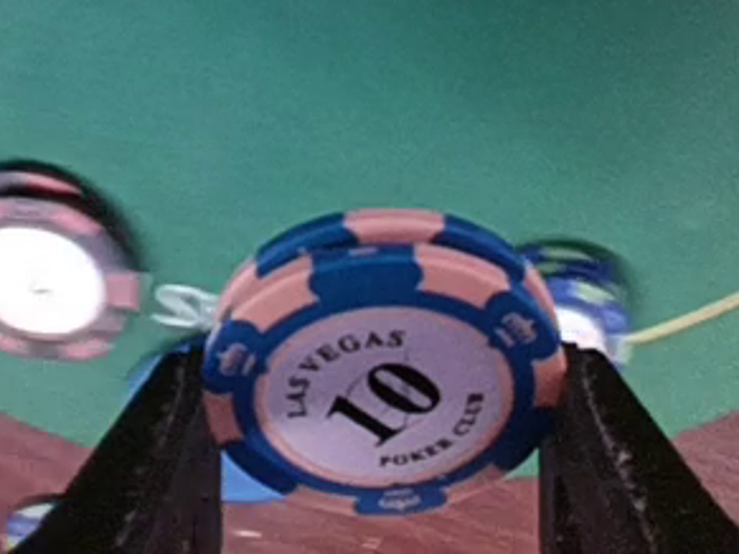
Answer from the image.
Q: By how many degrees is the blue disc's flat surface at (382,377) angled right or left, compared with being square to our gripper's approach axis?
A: 3° right
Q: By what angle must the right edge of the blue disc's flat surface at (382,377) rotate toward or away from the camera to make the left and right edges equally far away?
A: turn it 5° toward the camera
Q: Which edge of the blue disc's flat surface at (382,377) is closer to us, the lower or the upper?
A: upper
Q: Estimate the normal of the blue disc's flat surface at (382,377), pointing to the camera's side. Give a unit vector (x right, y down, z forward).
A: x=0.05, y=0.58, z=-0.81
